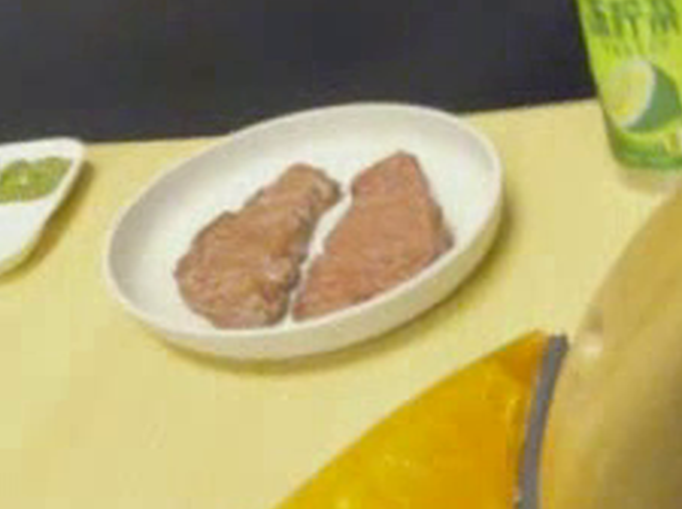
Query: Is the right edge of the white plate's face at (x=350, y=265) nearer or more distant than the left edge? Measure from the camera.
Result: nearer
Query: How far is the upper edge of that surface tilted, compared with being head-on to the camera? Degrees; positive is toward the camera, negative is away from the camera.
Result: -53
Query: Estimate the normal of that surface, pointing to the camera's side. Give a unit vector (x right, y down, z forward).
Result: (-0.31, -0.77, -0.56)
